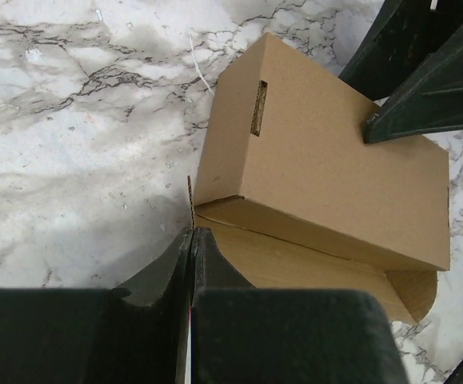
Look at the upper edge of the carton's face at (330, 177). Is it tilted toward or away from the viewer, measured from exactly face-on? Away.
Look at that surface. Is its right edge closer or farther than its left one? Farther.
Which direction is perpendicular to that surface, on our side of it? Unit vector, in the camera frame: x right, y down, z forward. x=0.53, y=-0.15, z=-0.84
